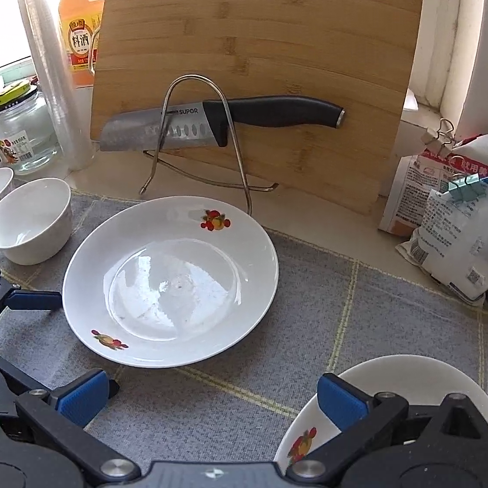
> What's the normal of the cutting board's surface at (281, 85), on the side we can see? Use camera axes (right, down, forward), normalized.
x=-0.42, y=0.32, z=-0.85
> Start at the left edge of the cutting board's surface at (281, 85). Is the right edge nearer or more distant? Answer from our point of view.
Nearer.
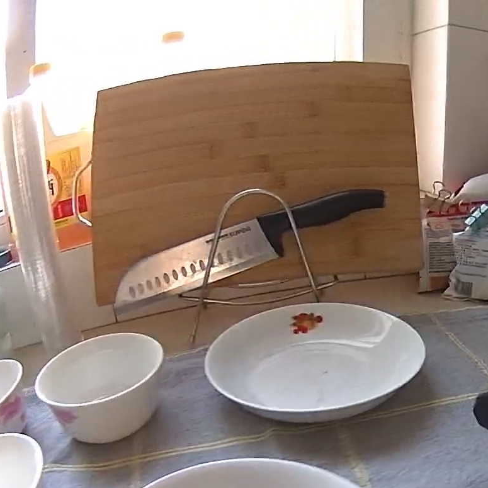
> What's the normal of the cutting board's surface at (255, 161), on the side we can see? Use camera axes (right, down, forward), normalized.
x=-0.04, y=-0.10, z=-0.99
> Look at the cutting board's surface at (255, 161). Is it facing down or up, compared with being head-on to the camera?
Up.
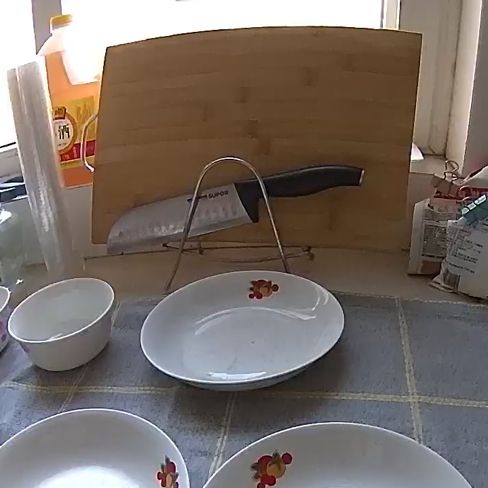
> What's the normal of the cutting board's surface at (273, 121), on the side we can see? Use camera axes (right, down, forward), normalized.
x=-0.27, y=0.05, z=-0.96
